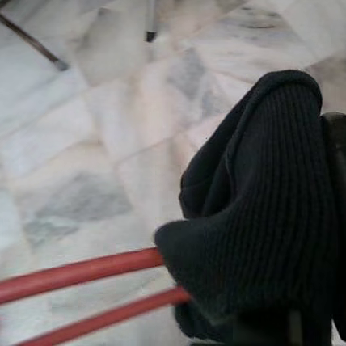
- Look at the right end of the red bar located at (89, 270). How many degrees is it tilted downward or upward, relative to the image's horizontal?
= 14 degrees up
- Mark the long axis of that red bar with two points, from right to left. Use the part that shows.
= (161, 253) and (0, 292)
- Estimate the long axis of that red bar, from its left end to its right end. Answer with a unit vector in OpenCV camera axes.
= (0.98, -0.15, 0.12)
